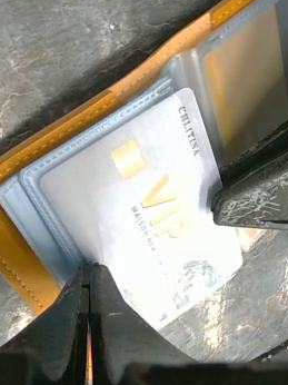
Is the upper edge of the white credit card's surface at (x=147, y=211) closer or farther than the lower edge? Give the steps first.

Normal (right, down, forward): x=0.48, y=0.33, z=-0.81
Result: closer

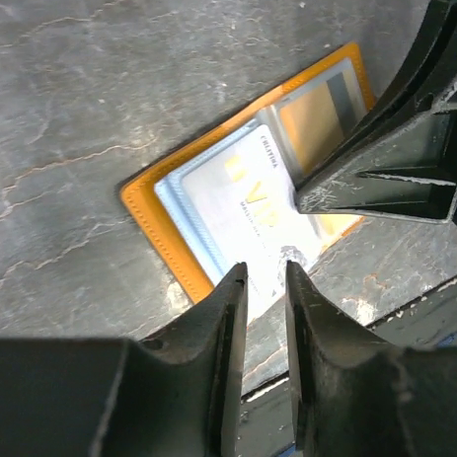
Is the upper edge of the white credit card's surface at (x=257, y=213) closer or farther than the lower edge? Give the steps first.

Normal (right, down, forward): x=0.46, y=0.22, z=-0.86
Result: closer

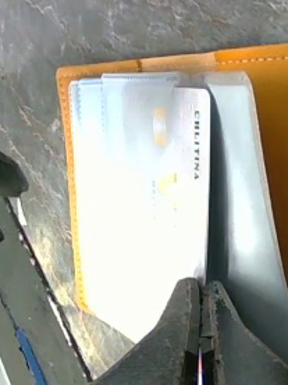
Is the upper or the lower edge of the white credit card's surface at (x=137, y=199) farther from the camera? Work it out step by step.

Normal (right, down, forward): x=-0.89, y=0.11, z=-0.45
Result: the lower edge

